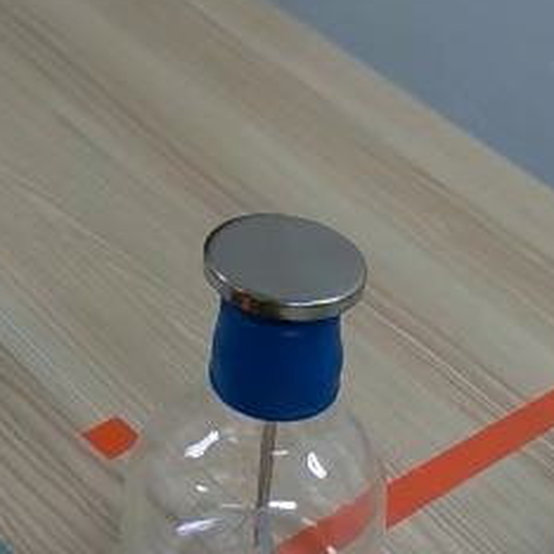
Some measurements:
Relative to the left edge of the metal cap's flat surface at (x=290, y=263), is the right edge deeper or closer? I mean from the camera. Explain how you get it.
Normal (right, down, forward): [0.09, -0.82, -0.57]
Result: Deeper
